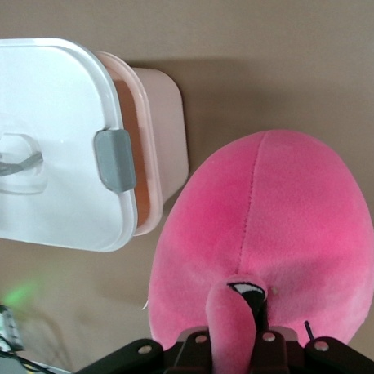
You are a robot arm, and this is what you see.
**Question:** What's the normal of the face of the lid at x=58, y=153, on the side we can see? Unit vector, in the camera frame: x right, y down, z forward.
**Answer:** (-0.46, 0.33, -0.82)

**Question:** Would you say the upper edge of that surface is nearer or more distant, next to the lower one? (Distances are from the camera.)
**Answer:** Nearer.

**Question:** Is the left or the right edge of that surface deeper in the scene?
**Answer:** The left edge.

